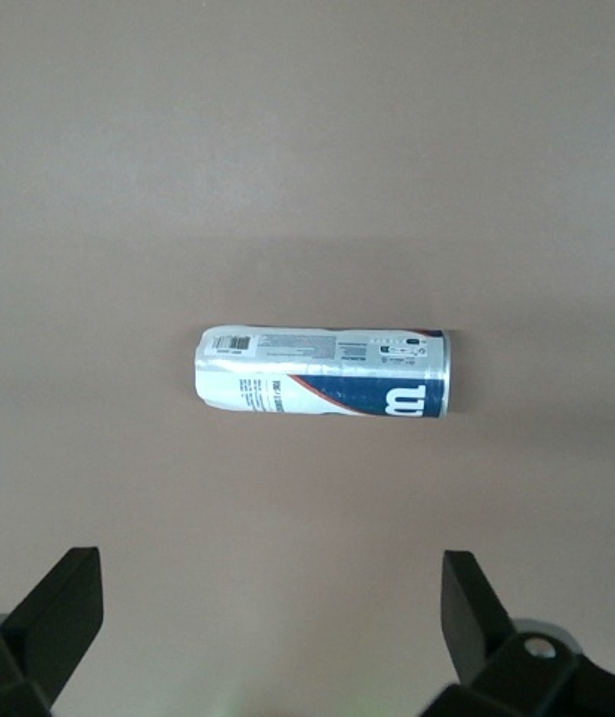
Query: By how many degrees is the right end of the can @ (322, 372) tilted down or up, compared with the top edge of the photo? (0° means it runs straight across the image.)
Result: 3° down
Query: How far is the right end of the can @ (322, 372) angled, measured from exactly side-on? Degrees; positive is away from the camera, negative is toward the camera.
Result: -6
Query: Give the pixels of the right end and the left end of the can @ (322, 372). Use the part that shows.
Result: (449, 379) and (196, 366)
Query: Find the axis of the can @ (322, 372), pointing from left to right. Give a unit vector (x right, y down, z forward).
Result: (0.99, 0.05, -0.12)
